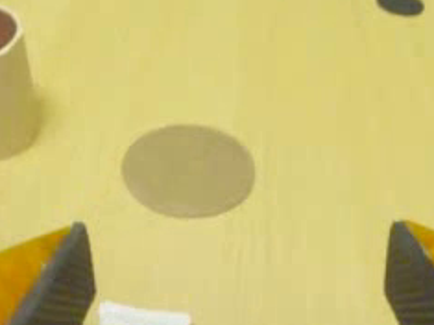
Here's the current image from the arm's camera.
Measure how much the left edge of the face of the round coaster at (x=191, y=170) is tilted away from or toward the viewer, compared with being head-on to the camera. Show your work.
Normal (right, down, forward): x=0.06, y=-0.61, z=-0.79
Result: toward the viewer by 2°
